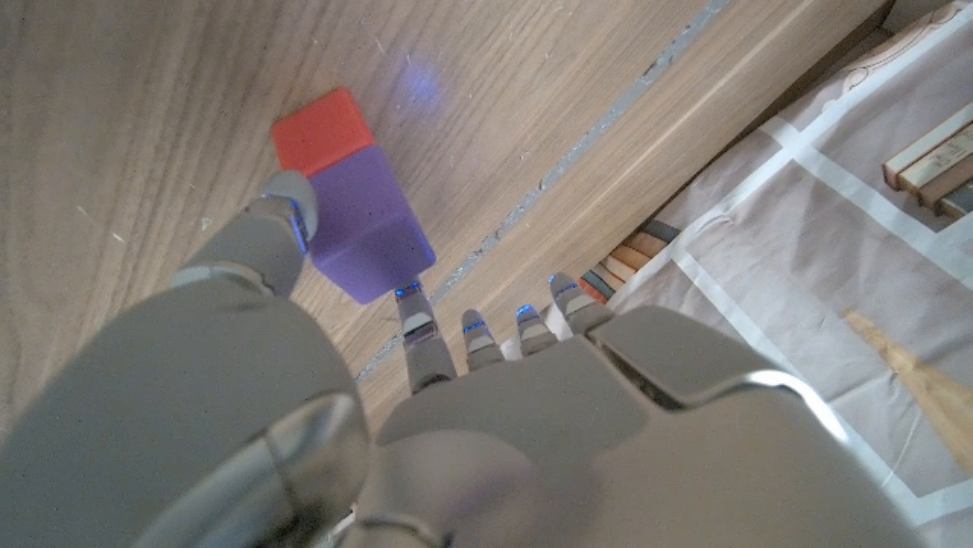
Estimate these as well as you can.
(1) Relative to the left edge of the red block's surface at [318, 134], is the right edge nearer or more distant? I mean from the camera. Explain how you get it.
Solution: Normal (right, down, forward): (-0.13, -0.47, -0.87)
Result: Nearer
